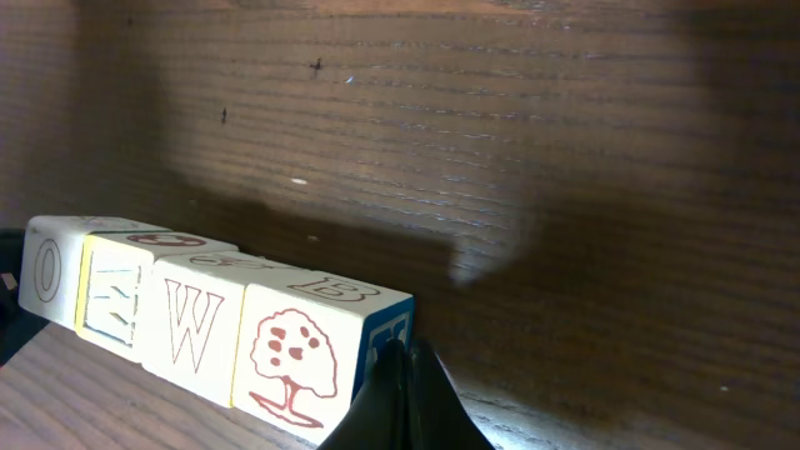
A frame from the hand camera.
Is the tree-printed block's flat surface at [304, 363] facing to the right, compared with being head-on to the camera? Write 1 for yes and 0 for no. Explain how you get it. Normal (right, down, forward): [-0.33, -0.02, -0.94]
Result: 0
